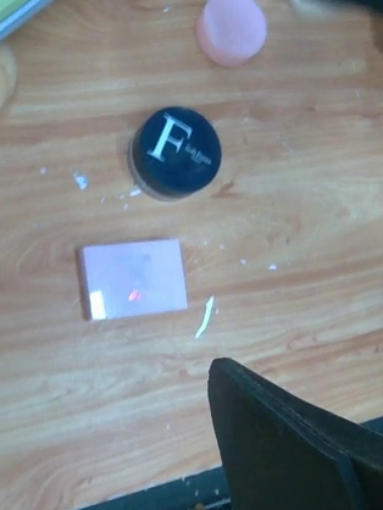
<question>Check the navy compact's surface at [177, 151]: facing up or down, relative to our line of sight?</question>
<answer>Up</answer>
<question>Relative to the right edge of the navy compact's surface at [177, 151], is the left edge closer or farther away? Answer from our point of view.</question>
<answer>Closer</answer>
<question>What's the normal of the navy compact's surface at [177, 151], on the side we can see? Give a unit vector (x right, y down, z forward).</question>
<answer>(0.44, -0.13, -0.89)</answer>
